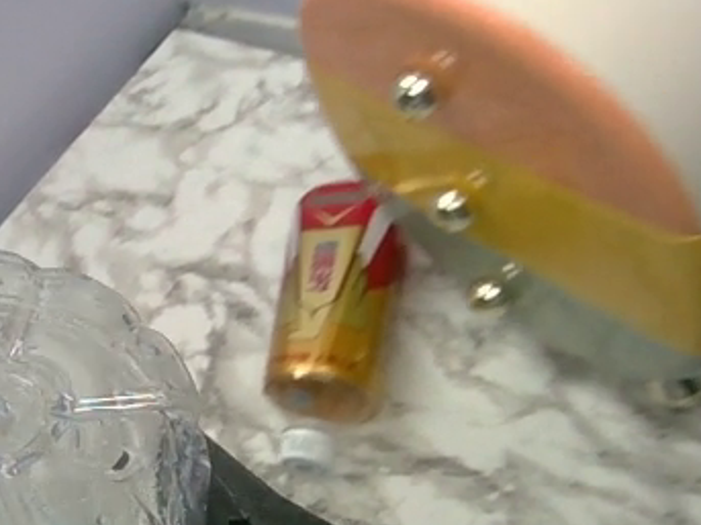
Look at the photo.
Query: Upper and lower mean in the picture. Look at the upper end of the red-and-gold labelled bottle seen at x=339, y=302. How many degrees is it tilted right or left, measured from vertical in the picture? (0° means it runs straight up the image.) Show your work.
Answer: Ends: upper x=355, y=182; lower x=323, y=421
Result: 8° right
